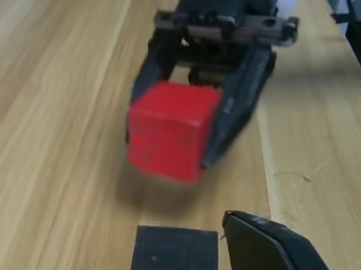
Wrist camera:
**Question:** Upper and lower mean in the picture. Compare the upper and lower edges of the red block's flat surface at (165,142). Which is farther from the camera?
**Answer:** the lower edge

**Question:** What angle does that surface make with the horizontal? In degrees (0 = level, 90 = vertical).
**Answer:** 80°

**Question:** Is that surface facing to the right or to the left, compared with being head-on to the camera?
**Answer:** to the left

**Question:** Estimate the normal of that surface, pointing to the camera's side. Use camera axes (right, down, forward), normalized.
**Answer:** (-0.46, 0.34, -0.82)

